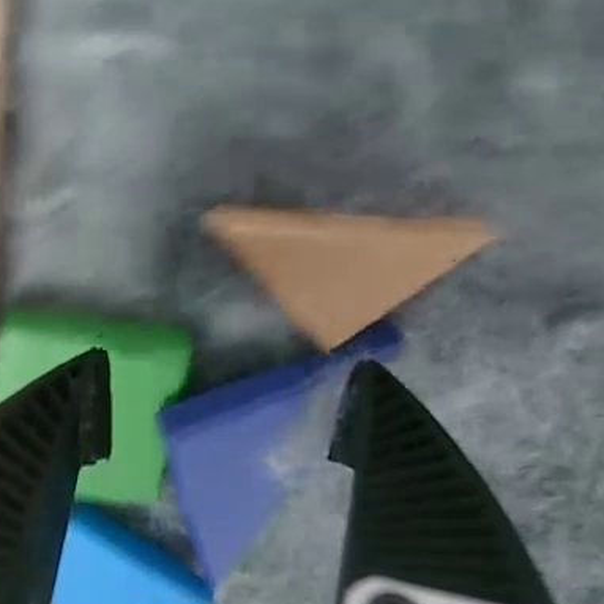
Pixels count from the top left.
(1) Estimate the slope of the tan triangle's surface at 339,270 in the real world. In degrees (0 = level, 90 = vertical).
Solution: 2°
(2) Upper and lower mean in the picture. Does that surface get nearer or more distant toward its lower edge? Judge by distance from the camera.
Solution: more distant
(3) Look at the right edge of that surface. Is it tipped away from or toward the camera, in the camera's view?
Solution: away
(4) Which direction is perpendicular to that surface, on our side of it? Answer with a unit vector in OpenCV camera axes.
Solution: x=0.14, y=0.42, z=-0.90
